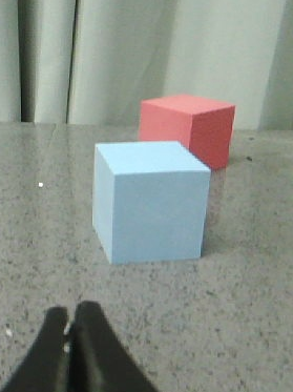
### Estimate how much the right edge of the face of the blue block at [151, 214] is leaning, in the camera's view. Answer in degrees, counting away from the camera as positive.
18

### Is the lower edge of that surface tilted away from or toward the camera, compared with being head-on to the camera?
away

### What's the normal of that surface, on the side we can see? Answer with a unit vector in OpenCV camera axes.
(0.28, 0.35, -0.90)

